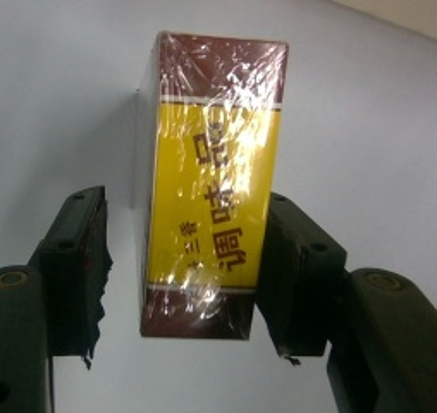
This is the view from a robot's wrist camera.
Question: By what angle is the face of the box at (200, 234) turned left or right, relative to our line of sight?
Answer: Right by 12 deg.

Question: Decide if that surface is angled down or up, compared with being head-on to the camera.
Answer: Down.

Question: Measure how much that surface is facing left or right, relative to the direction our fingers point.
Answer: Right by 3 deg.

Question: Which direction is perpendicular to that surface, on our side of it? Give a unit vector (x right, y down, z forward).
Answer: (0.26, 0.14, -0.96)

